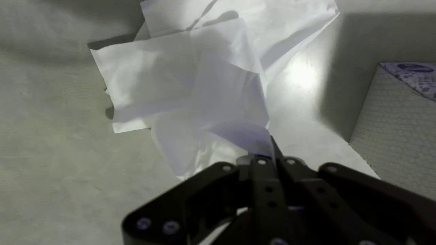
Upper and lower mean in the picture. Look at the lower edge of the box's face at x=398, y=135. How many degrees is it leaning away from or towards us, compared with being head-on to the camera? Away by 3 degrees
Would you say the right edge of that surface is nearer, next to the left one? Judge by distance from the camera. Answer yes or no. Yes
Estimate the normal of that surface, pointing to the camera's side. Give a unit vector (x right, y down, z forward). (-1.00, 0.02, -0.07)
